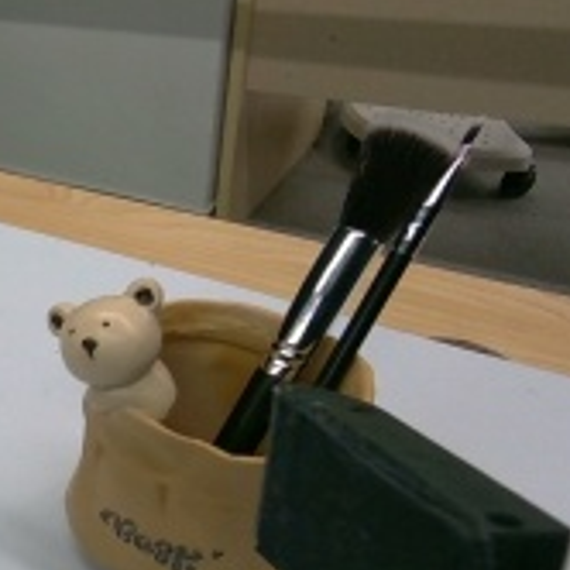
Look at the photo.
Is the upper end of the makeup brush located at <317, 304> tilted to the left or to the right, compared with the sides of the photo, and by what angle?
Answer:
32 degrees right
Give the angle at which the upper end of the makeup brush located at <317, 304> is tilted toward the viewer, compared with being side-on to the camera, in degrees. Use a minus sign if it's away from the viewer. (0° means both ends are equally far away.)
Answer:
-1
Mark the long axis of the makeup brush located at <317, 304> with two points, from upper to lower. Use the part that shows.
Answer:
<422, 137> and <225, 450>
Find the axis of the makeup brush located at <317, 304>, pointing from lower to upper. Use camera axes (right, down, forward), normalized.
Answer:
[0.48, -0.88, 0.03]
